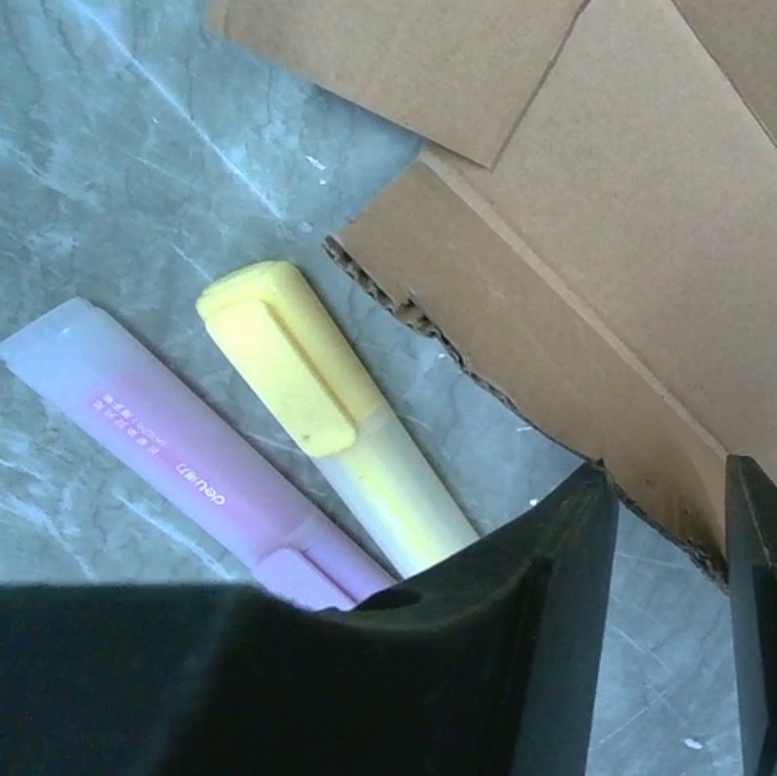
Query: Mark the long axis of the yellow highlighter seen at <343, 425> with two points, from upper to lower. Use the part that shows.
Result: <233, 273> and <444, 562>
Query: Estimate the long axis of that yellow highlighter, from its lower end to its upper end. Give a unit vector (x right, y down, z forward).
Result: [-0.49, -0.80, -0.36]
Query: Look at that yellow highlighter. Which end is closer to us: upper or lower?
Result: upper
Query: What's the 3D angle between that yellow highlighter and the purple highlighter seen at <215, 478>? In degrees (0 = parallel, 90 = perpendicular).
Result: 13°
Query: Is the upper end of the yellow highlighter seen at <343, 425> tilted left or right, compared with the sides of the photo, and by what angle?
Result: left by 36°
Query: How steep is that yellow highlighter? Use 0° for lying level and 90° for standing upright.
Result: 4°
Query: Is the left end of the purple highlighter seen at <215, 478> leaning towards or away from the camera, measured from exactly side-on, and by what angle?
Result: towards by 9°
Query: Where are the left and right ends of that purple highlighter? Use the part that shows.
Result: <32, 322> and <366, 609>
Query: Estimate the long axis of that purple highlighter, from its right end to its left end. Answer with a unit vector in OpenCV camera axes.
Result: [-0.64, -0.74, -0.19]
